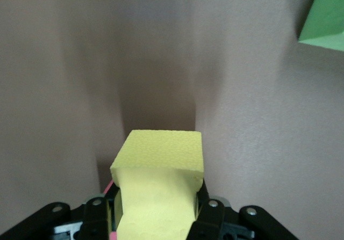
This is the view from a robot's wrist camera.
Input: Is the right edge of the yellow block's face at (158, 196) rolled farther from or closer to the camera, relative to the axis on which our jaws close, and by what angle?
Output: Closer by 2°.
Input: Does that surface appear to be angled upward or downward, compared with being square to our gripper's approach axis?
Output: Down.
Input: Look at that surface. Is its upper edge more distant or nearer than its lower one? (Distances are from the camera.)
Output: Nearer.
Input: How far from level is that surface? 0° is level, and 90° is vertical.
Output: 6°.
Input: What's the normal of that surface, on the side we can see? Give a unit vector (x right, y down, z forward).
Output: [-0.05, 0.34, -0.94]
